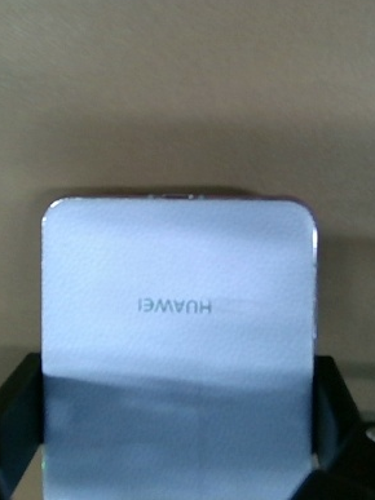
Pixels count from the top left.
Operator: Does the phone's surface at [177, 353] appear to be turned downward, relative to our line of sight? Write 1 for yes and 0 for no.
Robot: 1
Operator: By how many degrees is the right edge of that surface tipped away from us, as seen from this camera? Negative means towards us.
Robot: -6
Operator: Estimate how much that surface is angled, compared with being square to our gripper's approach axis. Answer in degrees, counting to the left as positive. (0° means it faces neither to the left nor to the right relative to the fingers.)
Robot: 2
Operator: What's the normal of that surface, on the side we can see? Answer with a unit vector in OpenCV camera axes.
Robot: x=-0.09, y=0.11, z=-0.99
